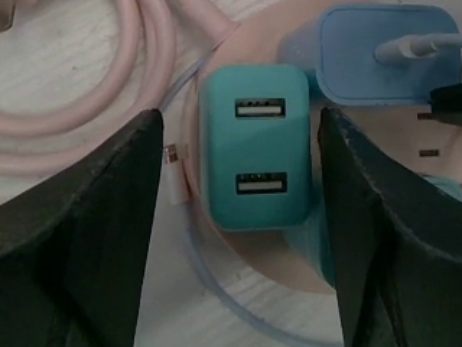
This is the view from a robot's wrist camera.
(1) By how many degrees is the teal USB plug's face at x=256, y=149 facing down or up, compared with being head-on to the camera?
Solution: 3° down
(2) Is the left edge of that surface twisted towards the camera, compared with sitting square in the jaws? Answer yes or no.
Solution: yes
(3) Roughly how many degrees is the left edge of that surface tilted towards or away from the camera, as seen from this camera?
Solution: 8° towards
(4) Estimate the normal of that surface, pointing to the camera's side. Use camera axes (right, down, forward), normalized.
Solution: [0.09, 0.09, -0.99]
